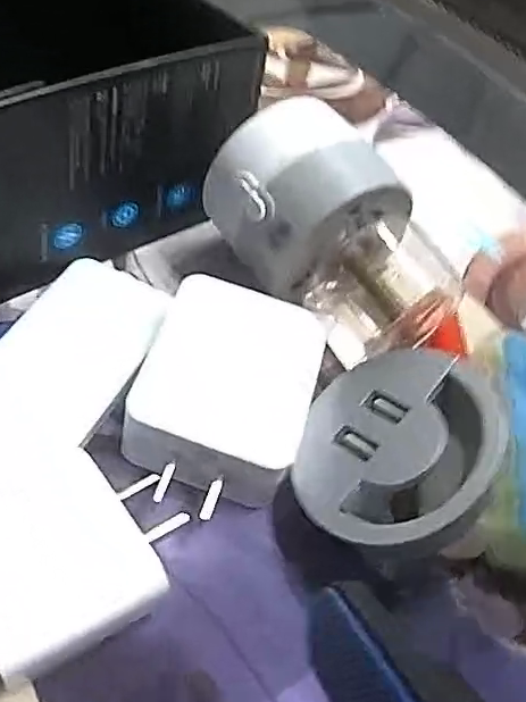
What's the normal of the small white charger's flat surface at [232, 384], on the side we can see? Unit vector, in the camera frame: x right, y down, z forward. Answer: x=0.21, y=-0.60, z=-0.77
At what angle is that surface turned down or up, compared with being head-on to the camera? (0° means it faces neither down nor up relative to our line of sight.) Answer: 35 deg up
